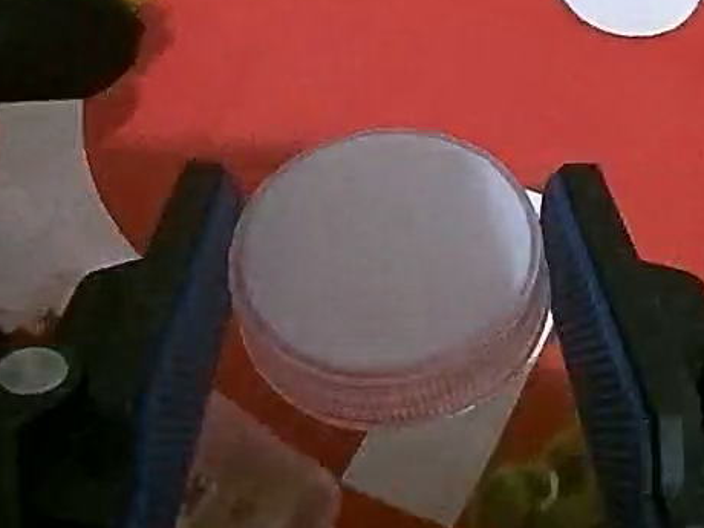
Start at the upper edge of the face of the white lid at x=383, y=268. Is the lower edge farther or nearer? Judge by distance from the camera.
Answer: Nearer
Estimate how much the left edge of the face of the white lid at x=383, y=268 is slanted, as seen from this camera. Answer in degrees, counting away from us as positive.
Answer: 6
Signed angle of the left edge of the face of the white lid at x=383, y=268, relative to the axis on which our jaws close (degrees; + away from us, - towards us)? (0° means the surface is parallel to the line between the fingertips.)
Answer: 5
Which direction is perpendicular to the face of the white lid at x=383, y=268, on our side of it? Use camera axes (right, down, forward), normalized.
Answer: (-0.11, -0.50, -0.86)
